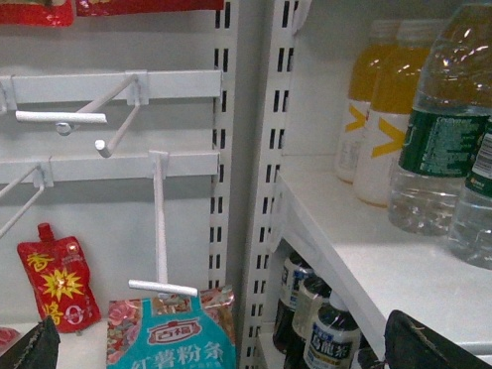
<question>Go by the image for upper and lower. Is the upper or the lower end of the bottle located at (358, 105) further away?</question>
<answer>Lower.</answer>
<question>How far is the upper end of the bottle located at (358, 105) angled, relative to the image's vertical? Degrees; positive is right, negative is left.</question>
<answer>14</answer>
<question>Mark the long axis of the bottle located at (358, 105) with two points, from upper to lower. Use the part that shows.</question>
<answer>(380, 19) and (339, 180)</answer>
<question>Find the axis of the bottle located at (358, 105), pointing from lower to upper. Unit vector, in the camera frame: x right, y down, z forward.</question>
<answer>x=0.10, y=-0.91, z=-0.39</answer>
